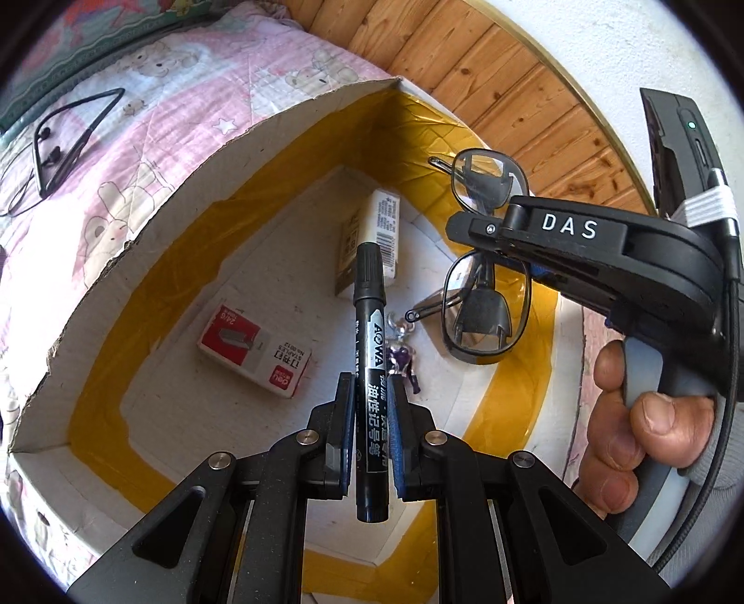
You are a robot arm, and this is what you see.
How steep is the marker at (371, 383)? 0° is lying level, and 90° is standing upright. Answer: 5 degrees
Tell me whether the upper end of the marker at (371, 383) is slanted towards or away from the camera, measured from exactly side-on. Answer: away from the camera
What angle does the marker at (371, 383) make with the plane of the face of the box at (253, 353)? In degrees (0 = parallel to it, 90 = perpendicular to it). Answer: 5 degrees
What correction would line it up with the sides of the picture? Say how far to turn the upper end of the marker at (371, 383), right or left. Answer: turn it right by 1 degree
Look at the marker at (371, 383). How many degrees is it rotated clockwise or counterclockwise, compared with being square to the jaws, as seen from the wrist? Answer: counterclockwise by 1 degree
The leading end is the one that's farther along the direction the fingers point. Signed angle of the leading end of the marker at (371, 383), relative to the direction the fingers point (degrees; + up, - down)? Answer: 50
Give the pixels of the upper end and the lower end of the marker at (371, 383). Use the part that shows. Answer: (368, 242) and (373, 522)
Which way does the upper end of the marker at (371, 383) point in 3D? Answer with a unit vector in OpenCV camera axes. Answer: x=-0.02, y=-0.90, z=0.43
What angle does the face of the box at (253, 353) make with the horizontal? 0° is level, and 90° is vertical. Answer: 1 degree
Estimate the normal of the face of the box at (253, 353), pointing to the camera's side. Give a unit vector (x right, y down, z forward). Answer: x=0.47, y=-0.30, z=-0.83
